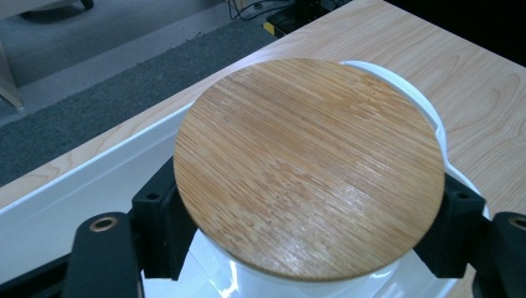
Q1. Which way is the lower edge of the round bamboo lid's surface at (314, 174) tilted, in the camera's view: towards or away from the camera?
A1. towards

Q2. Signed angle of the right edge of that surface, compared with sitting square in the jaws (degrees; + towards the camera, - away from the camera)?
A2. 1

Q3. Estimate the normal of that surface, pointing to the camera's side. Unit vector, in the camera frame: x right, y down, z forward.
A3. (-0.02, -0.52, -0.85)

